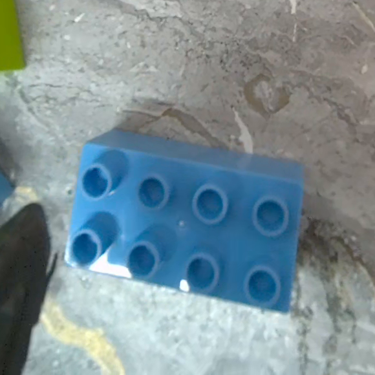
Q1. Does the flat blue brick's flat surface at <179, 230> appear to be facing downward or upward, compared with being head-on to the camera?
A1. Down

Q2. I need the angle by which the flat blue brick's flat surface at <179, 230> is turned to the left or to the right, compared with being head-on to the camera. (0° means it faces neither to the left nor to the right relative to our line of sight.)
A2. Left by 18 degrees

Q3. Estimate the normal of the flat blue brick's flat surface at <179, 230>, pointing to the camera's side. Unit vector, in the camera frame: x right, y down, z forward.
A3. x=-0.28, y=0.28, z=-0.92

